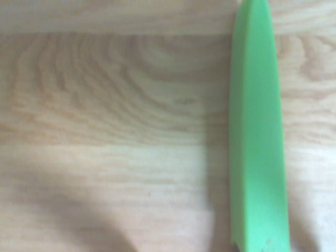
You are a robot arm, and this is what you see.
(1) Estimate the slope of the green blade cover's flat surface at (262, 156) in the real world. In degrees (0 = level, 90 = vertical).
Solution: 4°.
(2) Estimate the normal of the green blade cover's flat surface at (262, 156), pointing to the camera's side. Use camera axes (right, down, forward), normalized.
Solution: x=-0.05, y=-0.01, z=-1.00
